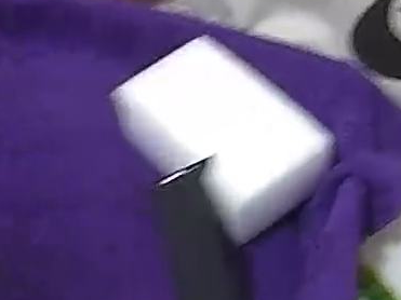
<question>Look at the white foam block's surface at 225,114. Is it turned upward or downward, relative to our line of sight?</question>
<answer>up</answer>
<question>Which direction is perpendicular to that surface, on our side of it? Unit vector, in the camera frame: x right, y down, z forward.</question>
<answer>x=-0.08, y=-0.64, z=-0.77</answer>
